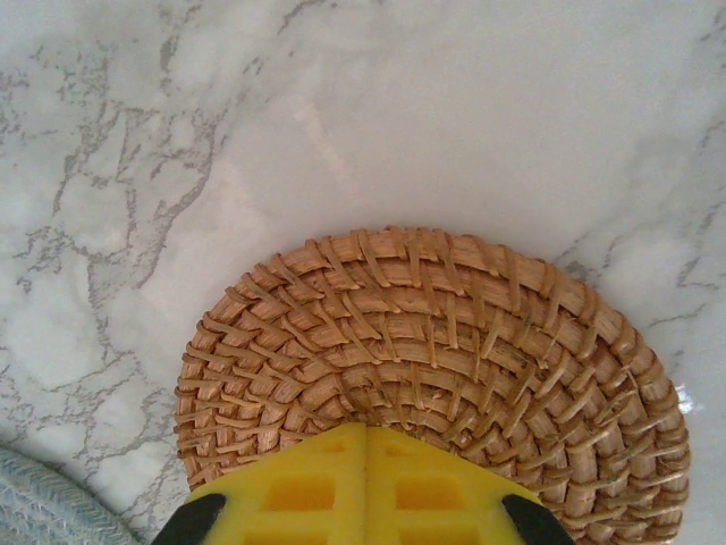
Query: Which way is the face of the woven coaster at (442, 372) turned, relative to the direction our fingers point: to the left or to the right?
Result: Left
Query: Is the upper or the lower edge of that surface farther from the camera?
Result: Lower
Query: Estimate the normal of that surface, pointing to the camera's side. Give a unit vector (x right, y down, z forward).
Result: x=-0.22, y=0.28, z=-0.94
